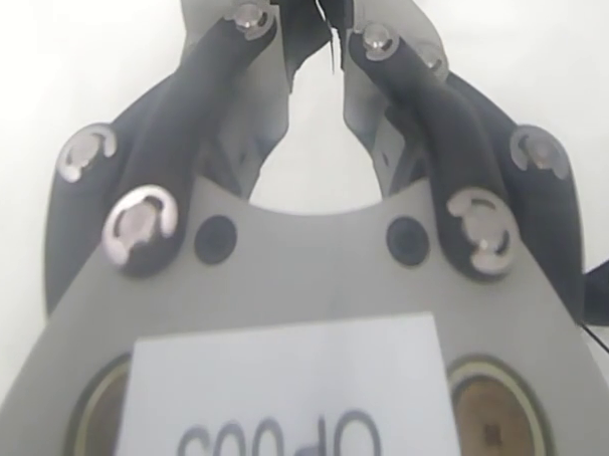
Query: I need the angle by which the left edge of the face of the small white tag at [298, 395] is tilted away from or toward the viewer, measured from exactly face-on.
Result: away from the viewer by 1 degree
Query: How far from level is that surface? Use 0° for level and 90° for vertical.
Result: 77 degrees
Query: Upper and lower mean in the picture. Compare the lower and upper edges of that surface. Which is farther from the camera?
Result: the upper edge
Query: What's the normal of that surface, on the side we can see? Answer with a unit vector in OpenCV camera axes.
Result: x=-0.02, y=-0.47, z=-0.88
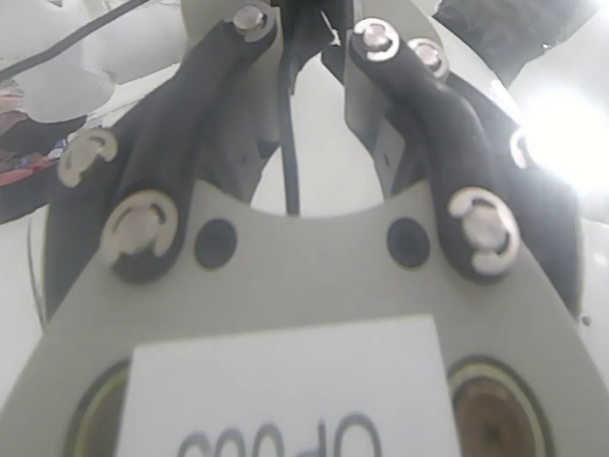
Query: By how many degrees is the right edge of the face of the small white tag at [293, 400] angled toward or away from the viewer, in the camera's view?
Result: 0 degrees
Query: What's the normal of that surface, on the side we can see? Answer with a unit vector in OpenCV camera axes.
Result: x=0.01, y=-0.33, z=-0.94
